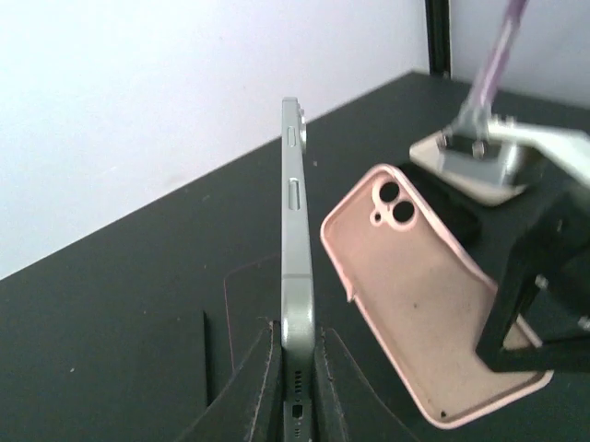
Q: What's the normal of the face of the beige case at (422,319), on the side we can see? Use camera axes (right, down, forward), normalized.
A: (-0.74, -0.16, -0.66)
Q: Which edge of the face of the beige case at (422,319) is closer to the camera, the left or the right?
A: Right
